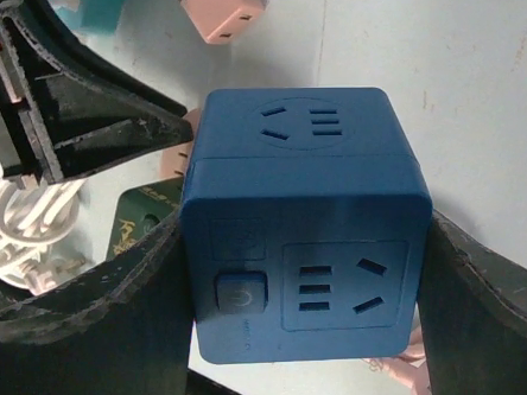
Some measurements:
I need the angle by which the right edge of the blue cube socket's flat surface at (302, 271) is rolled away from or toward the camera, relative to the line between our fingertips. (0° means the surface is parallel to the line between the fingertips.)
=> away from the camera by 4°
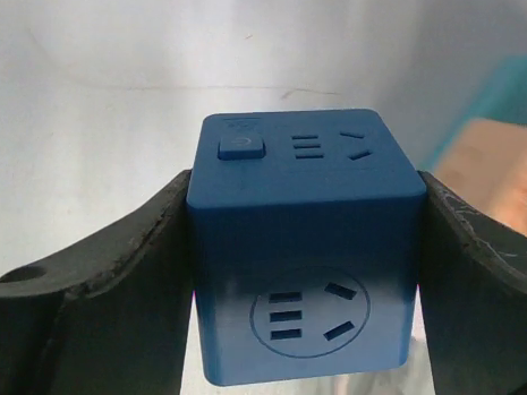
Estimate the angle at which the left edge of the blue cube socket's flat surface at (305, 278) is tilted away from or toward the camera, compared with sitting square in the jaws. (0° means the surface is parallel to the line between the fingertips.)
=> toward the camera by 8°
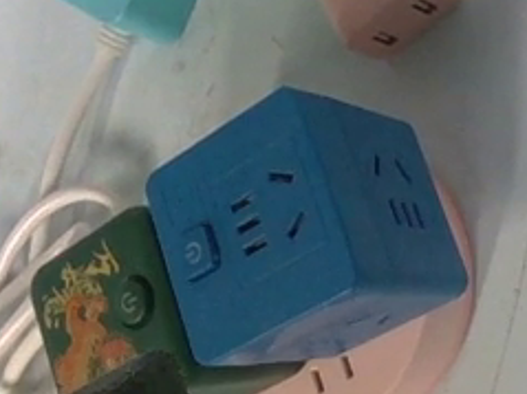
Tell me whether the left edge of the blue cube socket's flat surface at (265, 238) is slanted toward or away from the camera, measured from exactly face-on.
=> away from the camera
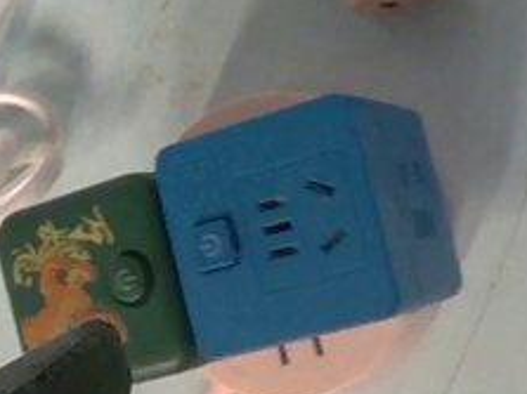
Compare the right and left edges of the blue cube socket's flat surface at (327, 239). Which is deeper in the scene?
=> the left edge
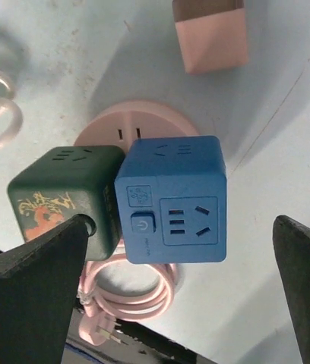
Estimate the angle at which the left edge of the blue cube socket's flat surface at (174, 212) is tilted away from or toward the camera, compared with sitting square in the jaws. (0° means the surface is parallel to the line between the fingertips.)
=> away from the camera by 2°
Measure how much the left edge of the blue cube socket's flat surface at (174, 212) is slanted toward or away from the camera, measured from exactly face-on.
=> away from the camera by 4°
